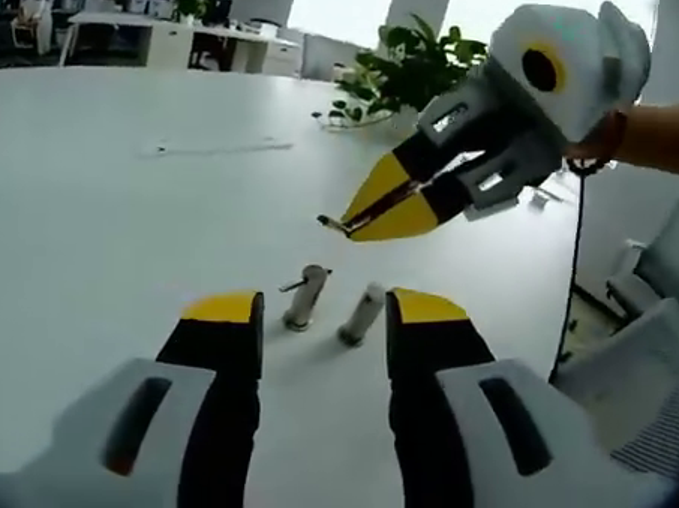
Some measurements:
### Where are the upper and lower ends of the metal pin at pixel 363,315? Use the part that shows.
381,285 and 345,344

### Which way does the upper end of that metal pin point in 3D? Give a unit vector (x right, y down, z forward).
(0.31, -0.74, -0.59)

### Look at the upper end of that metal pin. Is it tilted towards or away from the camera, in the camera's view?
towards

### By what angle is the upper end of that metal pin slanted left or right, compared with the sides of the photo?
right by 32°

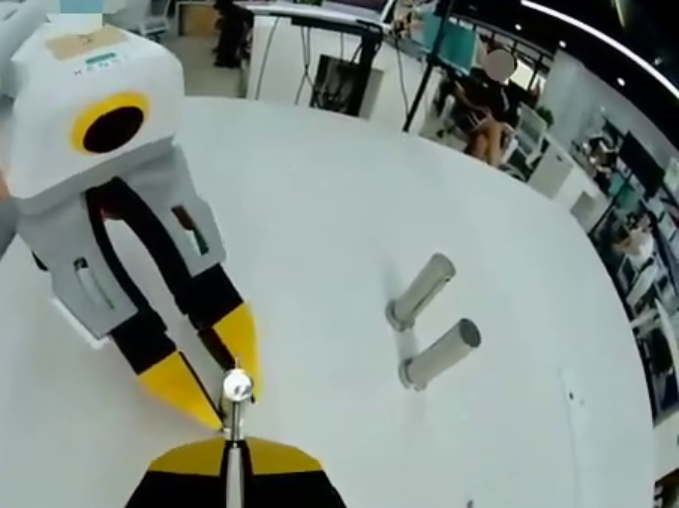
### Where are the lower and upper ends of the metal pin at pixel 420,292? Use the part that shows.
391,325 and 448,259

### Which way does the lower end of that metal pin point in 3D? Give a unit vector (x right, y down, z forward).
(-0.36, 0.68, 0.65)

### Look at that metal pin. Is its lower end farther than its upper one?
yes

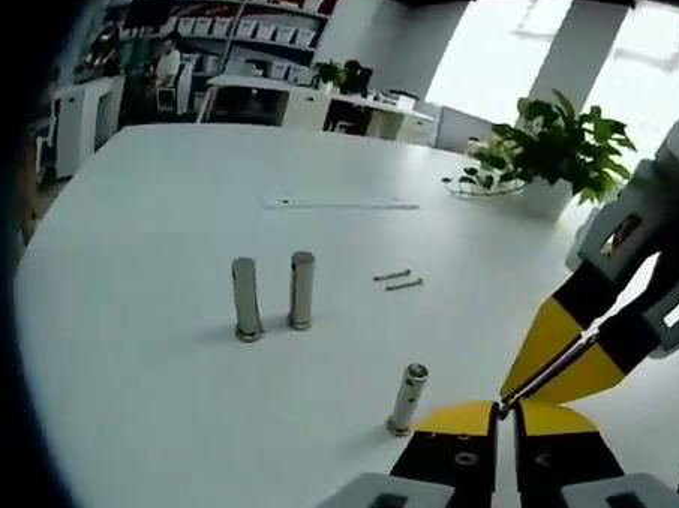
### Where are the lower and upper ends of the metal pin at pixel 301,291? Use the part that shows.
300,330 and 304,251

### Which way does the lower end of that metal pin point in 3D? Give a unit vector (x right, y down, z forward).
(-0.15, 0.86, 0.49)

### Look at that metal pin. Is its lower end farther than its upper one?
yes

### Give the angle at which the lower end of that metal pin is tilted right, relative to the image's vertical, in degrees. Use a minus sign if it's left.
-3

